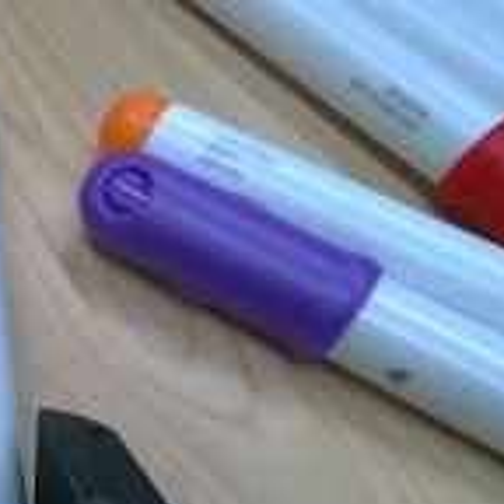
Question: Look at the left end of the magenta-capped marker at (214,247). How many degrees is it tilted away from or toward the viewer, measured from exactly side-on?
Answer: away by 2°

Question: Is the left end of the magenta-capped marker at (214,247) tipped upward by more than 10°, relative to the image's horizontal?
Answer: yes

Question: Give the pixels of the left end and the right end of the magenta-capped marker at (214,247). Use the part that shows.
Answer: (86,177) and (350,322)

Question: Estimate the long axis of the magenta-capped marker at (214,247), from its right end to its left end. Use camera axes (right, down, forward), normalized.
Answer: [-0.86, -0.52, 0.00]

